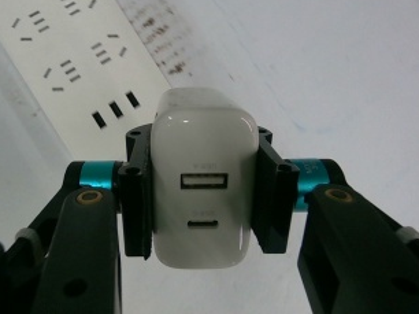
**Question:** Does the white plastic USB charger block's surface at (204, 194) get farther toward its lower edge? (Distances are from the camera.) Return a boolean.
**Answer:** true

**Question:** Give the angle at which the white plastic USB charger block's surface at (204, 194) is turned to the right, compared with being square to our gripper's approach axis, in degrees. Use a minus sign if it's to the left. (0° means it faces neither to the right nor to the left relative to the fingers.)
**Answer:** 0

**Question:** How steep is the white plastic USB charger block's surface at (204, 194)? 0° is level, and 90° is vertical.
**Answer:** 20°

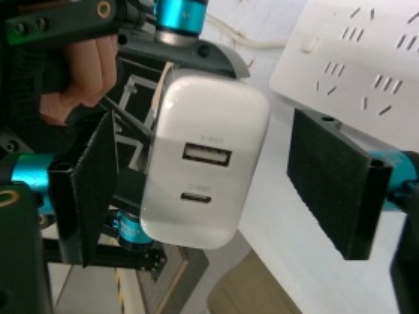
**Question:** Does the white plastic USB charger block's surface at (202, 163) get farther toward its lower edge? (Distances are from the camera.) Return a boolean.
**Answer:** true

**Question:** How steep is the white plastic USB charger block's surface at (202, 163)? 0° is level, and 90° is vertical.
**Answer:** 63°

